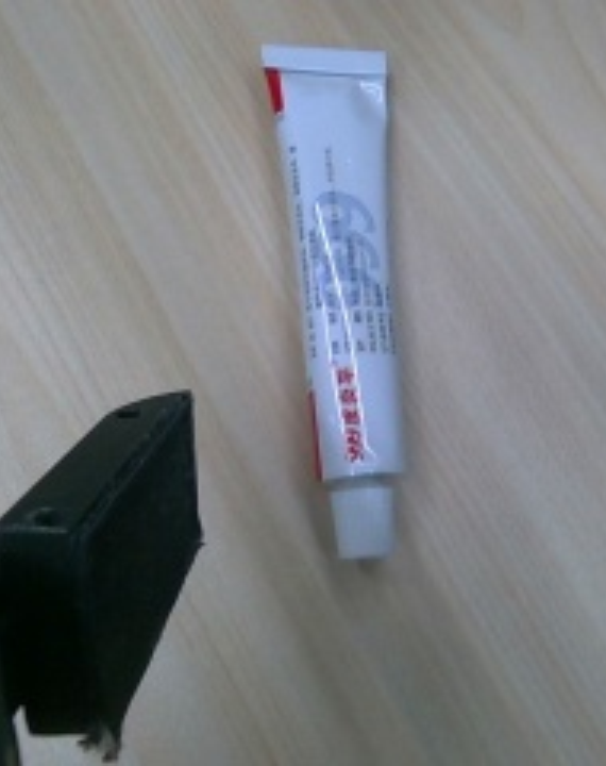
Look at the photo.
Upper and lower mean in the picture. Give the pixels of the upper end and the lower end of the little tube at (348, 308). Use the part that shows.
(329, 40) and (366, 558)
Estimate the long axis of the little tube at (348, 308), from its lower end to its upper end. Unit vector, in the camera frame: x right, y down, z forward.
[-0.05, -0.97, 0.25]
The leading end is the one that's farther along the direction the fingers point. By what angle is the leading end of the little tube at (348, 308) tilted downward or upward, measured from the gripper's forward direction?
Up by 58 degrees
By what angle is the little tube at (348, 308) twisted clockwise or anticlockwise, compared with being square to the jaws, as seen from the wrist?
Anticlockwise by 5 degrees
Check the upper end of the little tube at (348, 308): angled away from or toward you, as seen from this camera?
Away
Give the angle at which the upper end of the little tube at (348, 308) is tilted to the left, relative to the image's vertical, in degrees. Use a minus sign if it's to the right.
4
